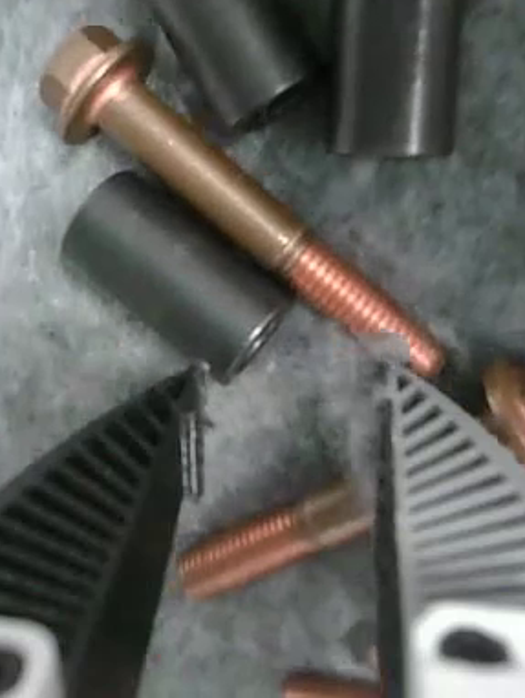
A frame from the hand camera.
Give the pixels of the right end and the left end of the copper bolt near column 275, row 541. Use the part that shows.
column 366, row 503 and column 181, row 581

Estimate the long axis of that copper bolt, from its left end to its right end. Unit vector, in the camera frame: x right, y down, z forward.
(0.84, -0.43, -0.33)

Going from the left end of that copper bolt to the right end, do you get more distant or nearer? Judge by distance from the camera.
Nearer.

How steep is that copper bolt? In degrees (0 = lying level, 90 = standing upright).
3 degrees.

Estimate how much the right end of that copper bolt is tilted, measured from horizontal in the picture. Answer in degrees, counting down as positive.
-23

